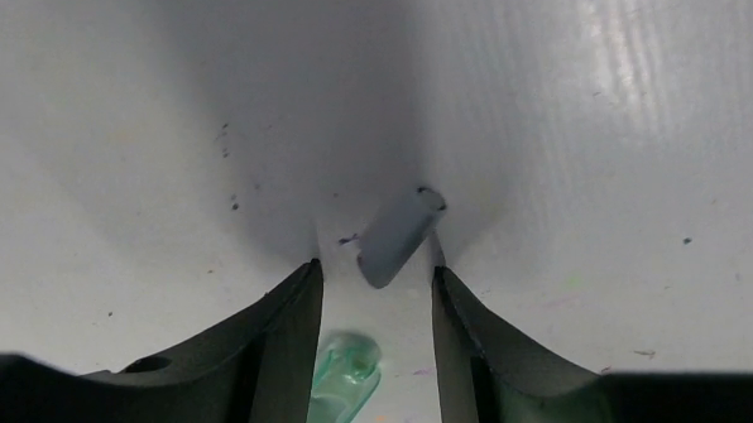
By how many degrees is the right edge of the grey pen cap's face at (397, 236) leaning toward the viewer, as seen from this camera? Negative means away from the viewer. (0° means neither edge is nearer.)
3
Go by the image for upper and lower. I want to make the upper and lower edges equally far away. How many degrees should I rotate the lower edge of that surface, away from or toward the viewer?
Turn it 35 degrees toward the viewer
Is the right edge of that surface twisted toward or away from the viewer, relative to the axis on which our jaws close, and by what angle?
2 degrees toward
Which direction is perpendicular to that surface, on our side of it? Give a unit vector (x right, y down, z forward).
(-0.08, 0.54, -0.84)
